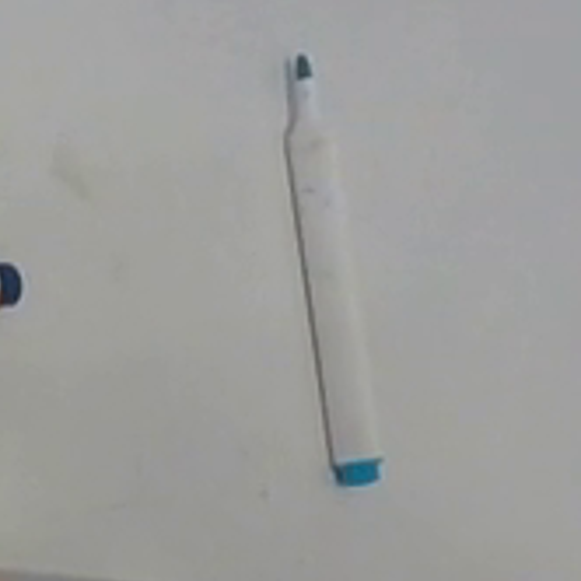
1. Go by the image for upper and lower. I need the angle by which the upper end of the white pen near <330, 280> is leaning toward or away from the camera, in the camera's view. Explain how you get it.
Ends: upper <296, 57>; lower <360, 485>
Axis, lower to upper (right, down, forward): x=-0.16, y=-0.98, z=0.06
Result: 4 degrees away
